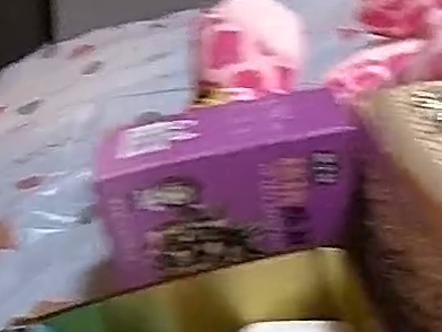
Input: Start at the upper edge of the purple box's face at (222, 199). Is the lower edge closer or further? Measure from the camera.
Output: Further.
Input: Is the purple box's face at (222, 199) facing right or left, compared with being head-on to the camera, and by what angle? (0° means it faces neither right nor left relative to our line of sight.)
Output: Right by 1 deg.
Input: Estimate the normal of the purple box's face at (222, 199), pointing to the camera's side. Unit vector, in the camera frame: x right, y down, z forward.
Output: x=0.01, y=0.36, z=-0.93
